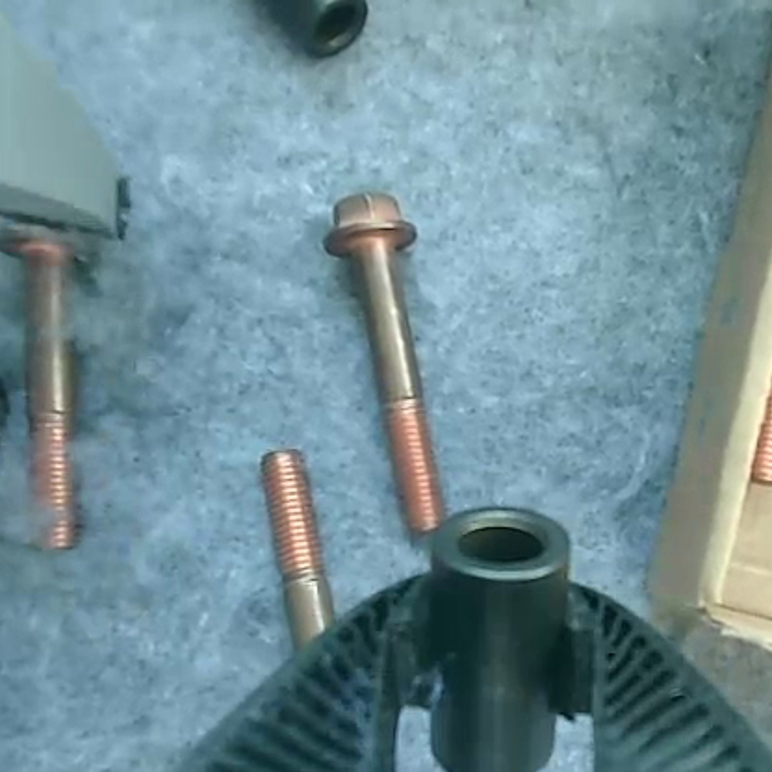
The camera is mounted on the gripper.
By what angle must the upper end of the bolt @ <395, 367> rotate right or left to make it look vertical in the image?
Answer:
Turn it 11° right
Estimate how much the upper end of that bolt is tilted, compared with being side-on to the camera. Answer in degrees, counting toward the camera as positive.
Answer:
-8
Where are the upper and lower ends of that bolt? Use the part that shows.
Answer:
<360, 194> and <428, 532>
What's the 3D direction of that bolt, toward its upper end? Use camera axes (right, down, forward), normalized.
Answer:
(-0.19, -0.98, 0.11)
